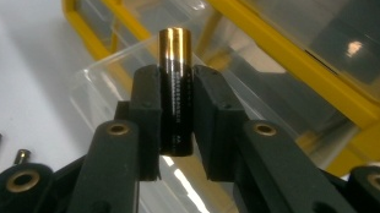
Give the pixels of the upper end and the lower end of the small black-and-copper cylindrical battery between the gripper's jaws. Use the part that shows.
<175, 28> and <177, 156>

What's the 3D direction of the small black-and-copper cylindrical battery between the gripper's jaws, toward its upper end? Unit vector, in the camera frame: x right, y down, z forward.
x=-0.02, y=-1.00, z=0.09

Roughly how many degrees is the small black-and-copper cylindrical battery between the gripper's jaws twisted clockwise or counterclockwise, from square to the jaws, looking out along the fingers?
0°

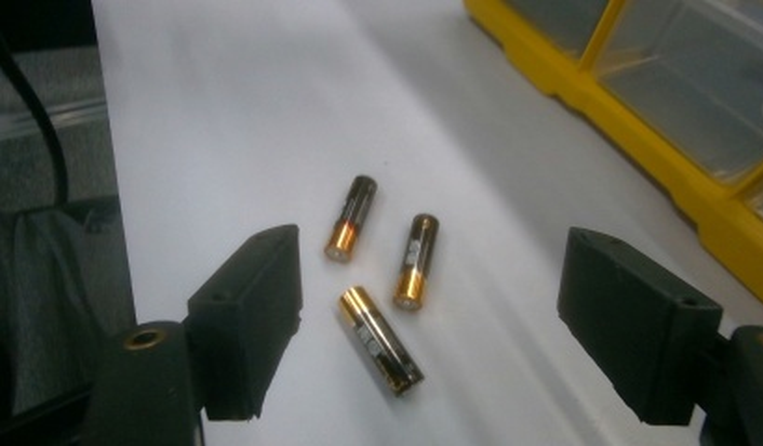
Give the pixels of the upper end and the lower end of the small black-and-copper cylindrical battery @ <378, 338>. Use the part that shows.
<347, 290> and <411, 388>

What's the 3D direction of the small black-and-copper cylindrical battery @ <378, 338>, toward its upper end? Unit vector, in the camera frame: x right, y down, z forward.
x=-0.53, y=-0.68, z=0.51

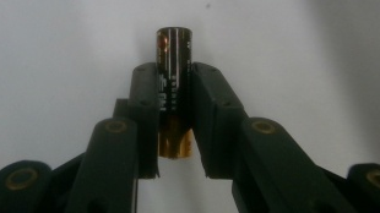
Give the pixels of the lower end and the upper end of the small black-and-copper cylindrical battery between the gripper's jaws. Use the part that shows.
<175, 158> and <174, 27>

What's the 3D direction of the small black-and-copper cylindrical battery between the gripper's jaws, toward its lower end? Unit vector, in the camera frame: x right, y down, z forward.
x=0.00, y=1.00, z=0.07

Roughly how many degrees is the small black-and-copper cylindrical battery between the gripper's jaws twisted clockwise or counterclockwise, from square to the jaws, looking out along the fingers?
0°

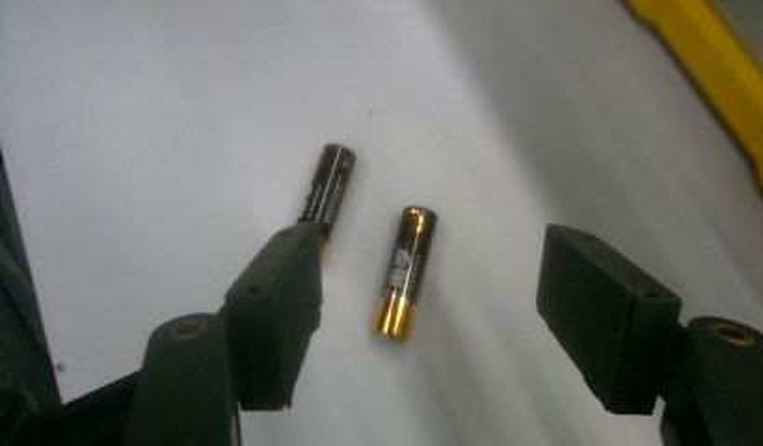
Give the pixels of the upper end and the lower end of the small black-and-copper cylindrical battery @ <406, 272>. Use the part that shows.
<420, 207> and <390, 338>

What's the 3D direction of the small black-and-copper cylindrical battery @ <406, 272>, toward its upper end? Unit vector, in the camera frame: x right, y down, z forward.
x=0.24, y=-0.94, z=0.22

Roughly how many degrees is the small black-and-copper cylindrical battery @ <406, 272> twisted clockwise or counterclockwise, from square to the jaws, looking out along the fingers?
clockwise by 15°

